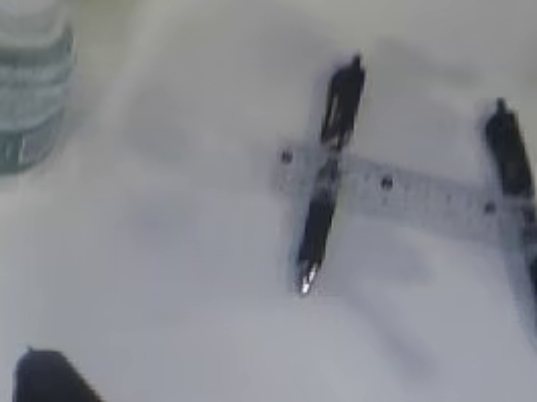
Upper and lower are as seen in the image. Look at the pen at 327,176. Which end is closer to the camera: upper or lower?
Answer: The lower end
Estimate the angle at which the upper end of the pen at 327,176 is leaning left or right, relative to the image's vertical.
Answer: 12 deg right
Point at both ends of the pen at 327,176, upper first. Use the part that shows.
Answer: 353,55 and 303,295
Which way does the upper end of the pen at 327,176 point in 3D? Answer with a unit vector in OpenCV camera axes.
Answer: x=0.19, y=-0.86, z=0.47
